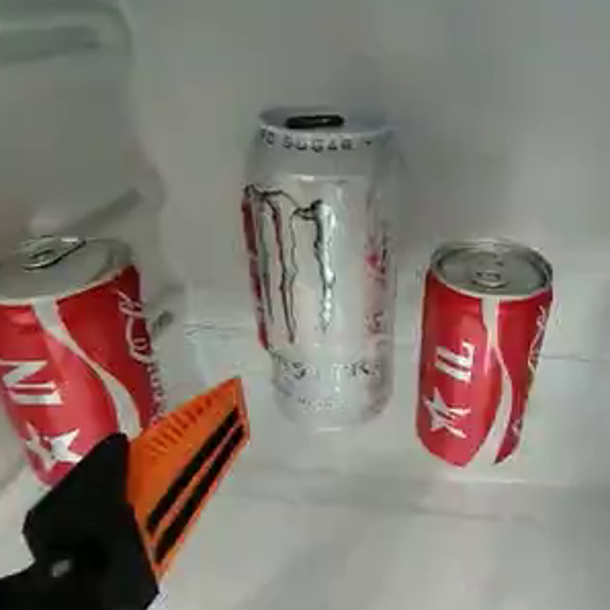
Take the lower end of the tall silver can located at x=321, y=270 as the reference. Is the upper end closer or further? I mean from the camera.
Closer.
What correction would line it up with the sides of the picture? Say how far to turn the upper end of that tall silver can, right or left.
Turn it 4° right.
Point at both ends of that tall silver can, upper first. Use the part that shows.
x=310, y=107 and x=332, y=429
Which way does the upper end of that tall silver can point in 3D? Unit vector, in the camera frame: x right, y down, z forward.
x=-0.08, y=-0.85, z=-0.52
